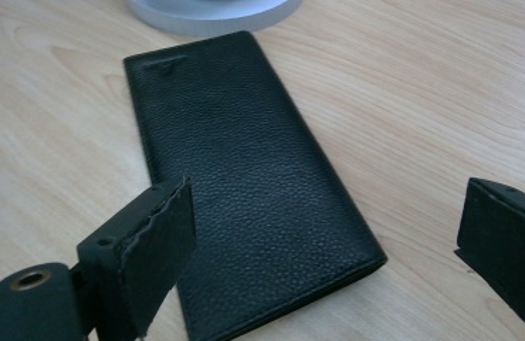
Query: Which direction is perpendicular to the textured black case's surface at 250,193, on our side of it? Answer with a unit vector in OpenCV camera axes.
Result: [-0.07, -0.54, -0.84]
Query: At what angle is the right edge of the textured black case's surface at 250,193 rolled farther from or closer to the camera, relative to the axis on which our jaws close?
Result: farther from the camera by 1 deg
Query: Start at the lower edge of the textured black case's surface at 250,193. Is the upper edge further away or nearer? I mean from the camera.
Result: further away
